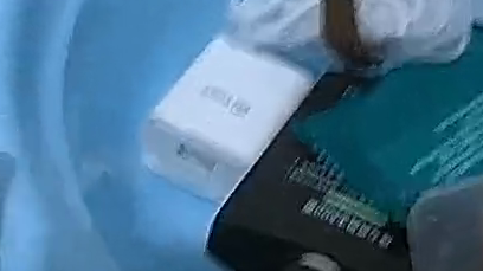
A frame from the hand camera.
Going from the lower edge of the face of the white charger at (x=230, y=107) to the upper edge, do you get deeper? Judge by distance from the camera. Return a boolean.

true

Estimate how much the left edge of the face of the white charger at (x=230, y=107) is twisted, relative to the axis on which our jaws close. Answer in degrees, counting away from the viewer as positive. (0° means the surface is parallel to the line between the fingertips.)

-3

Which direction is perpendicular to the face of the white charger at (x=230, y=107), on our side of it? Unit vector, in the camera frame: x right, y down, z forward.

(0.05, -0.65, -0.76)

